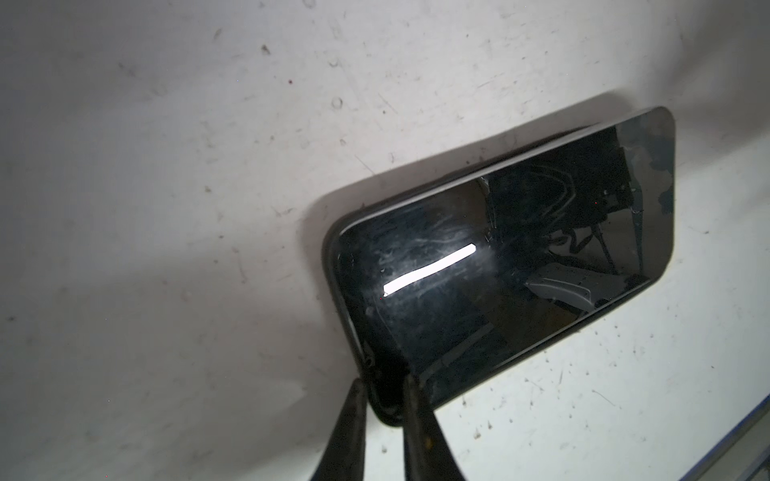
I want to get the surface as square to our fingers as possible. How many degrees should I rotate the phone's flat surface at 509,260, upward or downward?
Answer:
Turn it down by 17 deg.
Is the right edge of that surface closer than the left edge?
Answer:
No.
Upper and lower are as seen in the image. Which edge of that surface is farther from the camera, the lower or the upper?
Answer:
Lower.
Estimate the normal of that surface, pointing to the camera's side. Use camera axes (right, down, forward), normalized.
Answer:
x=0.27, y=0.18, z=-0.95
